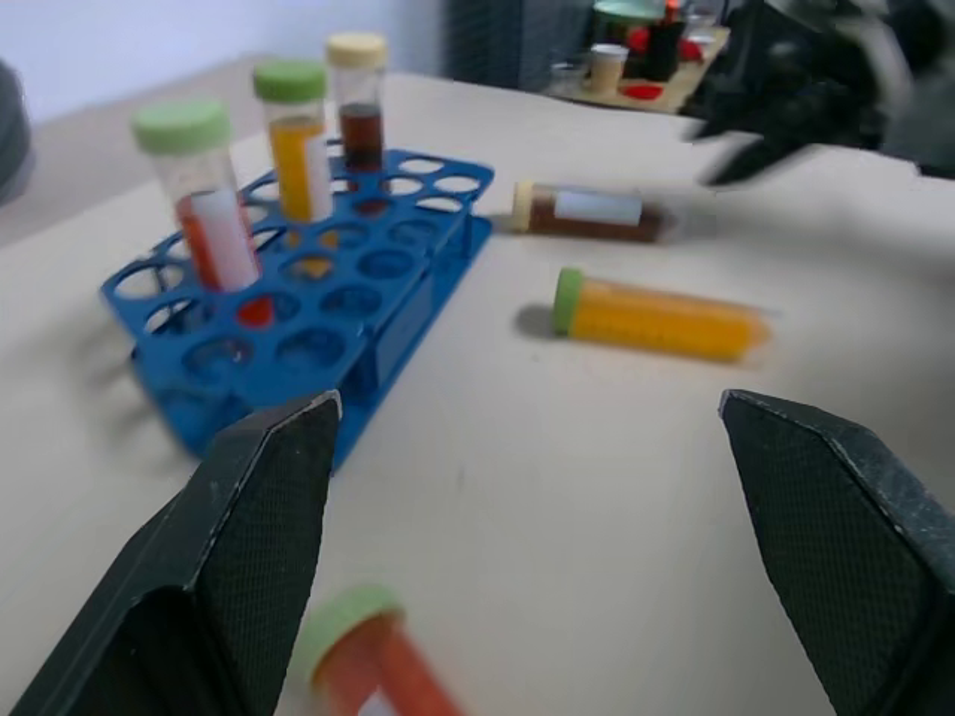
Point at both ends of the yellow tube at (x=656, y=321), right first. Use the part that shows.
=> (x=768, y=341) and (x=554, y=303)
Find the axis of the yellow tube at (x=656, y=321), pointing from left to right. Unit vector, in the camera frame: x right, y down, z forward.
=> x=0.98, y=0.18, z=-0.11
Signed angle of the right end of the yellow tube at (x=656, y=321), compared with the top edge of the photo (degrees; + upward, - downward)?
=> -10
